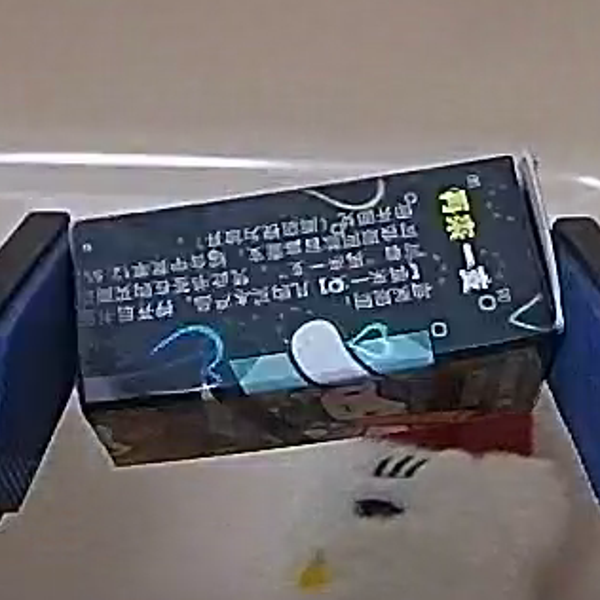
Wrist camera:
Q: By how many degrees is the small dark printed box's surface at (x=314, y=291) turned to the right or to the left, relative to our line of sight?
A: Left by 5°
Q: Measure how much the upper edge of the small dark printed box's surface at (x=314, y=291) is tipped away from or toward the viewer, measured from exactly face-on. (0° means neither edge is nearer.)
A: Away by 28°
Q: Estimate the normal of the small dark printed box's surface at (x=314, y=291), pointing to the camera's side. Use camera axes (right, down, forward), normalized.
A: [-0.09, -0.46, -0.88]
